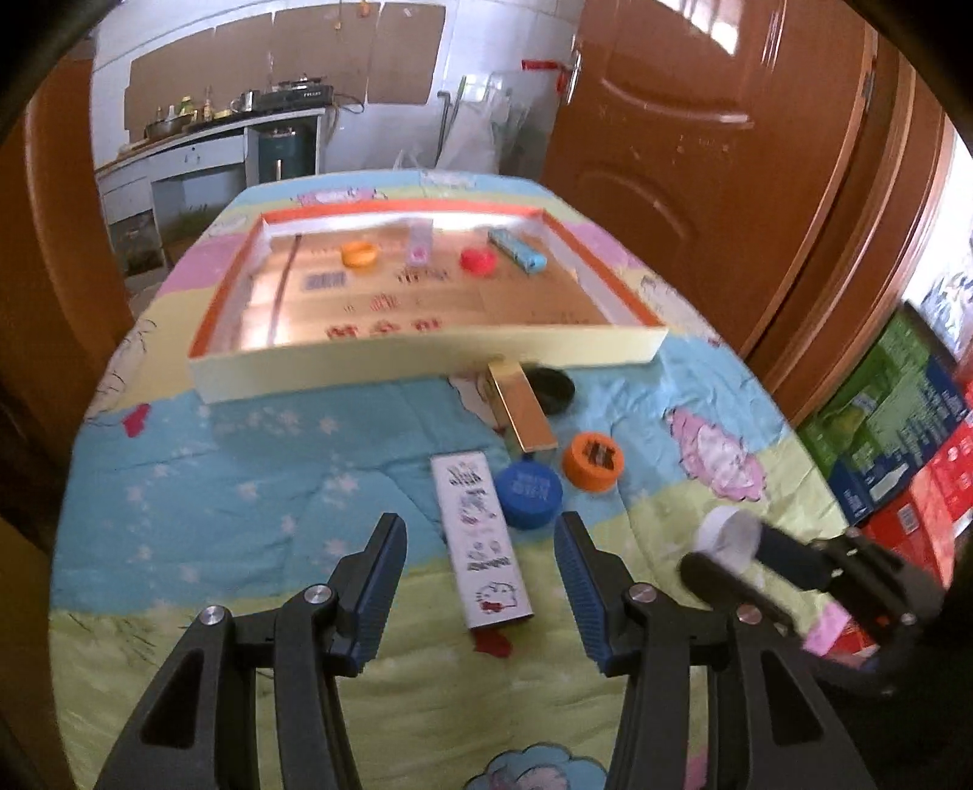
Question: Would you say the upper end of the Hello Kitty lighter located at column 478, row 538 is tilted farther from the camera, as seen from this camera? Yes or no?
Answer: Yes

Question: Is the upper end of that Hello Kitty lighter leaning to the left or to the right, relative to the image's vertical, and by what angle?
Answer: To the left by 12 deg

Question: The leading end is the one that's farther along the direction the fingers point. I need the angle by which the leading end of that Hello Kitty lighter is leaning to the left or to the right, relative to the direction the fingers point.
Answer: To the left by 14 deg

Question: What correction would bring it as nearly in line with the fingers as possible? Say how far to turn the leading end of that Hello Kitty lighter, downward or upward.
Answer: Turn it downward by 37 deg

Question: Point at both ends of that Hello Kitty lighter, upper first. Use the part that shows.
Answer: column 459, row 450 and column 498, row 624

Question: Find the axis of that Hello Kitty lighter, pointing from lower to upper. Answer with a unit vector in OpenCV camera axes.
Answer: (-0.21, -0.72, 0.66)

